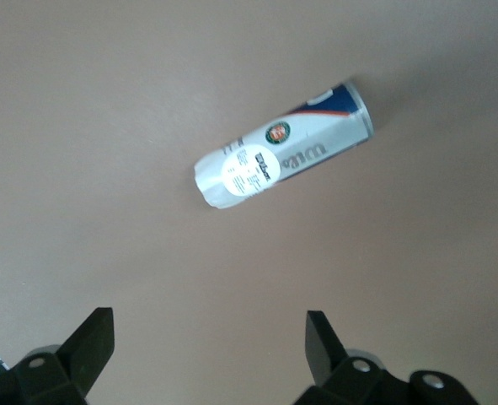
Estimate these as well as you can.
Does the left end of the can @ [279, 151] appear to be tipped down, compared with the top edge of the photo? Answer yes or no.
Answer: yes
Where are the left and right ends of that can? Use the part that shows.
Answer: [201, 194] and [365, 104]
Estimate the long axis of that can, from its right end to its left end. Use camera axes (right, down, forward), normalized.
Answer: (-0.87, 0.44, 0.23)
